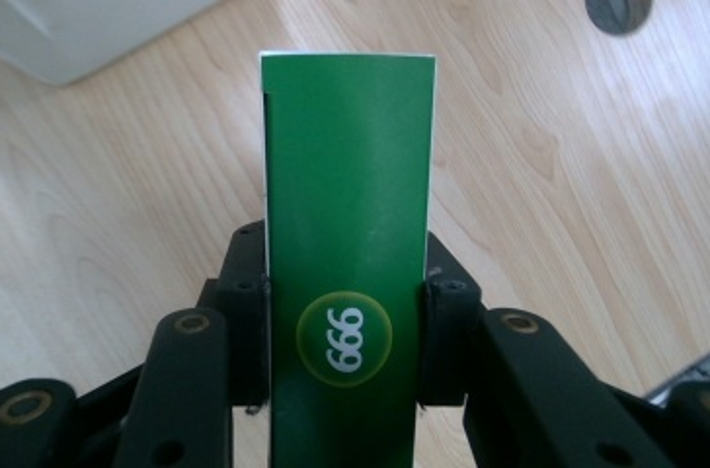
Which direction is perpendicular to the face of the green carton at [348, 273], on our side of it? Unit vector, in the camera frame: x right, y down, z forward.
(0.14, 0.16, -0.98)
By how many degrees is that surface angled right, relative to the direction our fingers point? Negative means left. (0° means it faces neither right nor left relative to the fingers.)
0
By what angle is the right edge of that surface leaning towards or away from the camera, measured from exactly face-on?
away from the camera by 7 degrees
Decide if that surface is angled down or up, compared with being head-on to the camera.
down
